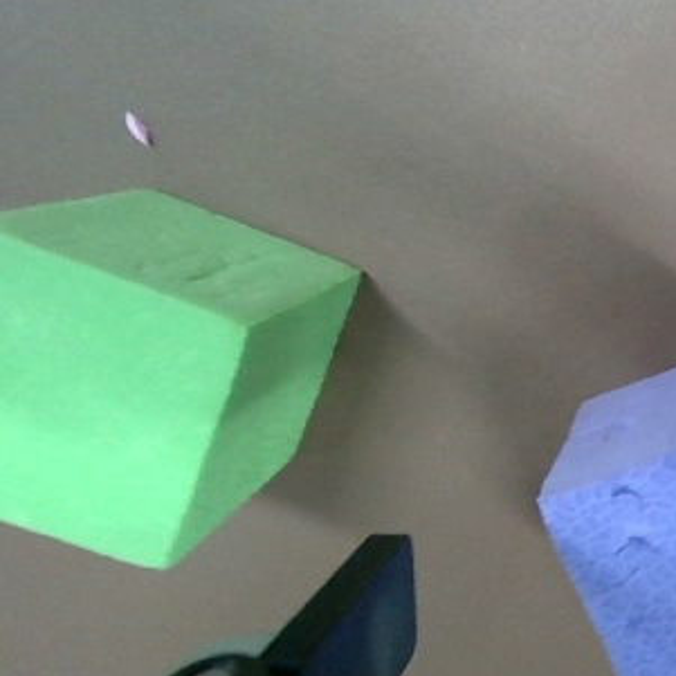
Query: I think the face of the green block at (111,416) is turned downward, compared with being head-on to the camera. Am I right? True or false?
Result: True.
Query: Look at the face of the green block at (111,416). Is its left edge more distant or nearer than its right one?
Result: More distant.
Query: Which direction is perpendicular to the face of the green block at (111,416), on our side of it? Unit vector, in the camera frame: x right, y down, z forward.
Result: (-0.36, 0.27, -0.89)
